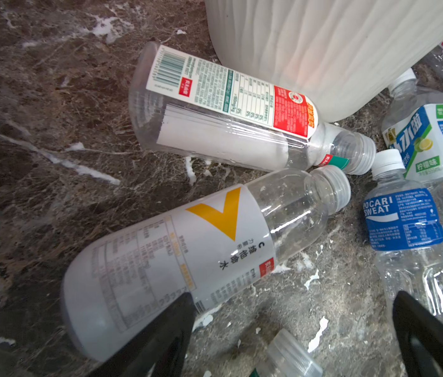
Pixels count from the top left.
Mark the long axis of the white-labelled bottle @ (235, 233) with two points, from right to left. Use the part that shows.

(347, 178) and (63, 317)

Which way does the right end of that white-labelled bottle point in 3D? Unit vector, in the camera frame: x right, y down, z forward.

(0.91, -0.32, 0.25)

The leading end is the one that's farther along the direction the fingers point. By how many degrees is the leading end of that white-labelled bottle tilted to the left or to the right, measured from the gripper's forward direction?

right by 53°

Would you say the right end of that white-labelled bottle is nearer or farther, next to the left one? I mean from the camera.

farther

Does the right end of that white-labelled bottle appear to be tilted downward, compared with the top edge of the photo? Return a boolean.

false

